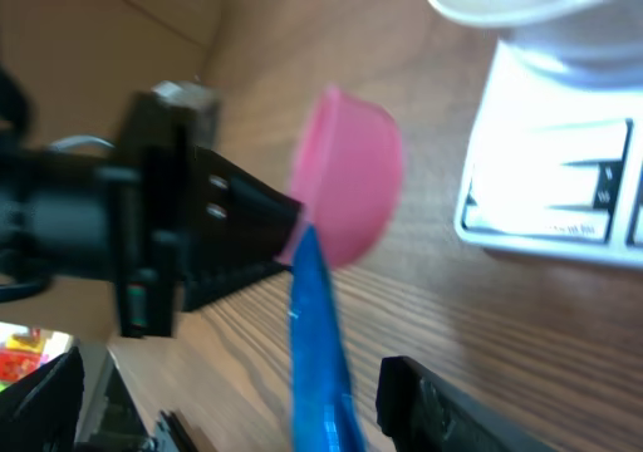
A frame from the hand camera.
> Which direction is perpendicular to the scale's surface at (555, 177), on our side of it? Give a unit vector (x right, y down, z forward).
(-0.76, -0.20, -0.62)
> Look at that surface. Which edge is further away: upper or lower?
Upper.
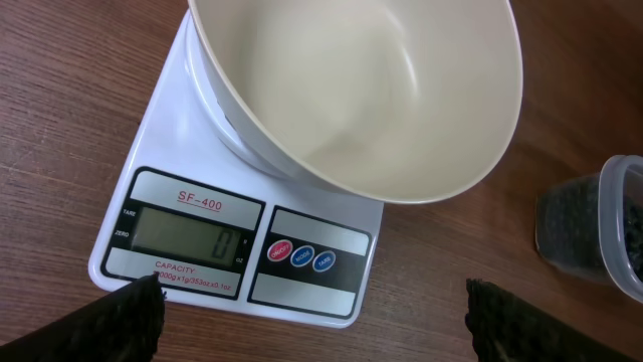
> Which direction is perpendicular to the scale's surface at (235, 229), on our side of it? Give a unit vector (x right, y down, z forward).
(0.39, -0.06, -0.92)
